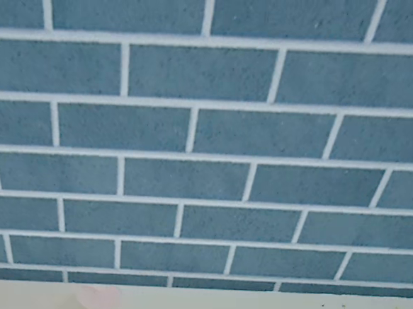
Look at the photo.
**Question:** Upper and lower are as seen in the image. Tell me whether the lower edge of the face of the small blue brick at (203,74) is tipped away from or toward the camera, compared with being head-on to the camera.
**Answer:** Away

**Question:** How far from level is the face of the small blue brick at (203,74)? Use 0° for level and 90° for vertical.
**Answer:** 90 deg

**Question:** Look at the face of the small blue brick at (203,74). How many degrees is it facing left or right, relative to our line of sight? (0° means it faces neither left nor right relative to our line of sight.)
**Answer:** Right by 4 deg

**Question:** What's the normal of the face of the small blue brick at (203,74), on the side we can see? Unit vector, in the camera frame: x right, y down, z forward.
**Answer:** x=0.07, y=0.45, z=-0.89

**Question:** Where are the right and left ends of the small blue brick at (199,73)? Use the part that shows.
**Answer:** (272,77) and (129,70)

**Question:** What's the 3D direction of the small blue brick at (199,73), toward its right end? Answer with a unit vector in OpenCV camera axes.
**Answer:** x=0.99, y=0.09, z=0.13

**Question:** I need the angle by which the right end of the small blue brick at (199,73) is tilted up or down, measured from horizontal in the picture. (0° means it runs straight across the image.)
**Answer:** Down by 3 deg

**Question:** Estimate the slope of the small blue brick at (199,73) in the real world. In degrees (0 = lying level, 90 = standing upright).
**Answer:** 1 deg

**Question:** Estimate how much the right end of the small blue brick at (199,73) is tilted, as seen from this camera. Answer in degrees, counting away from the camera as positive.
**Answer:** 6

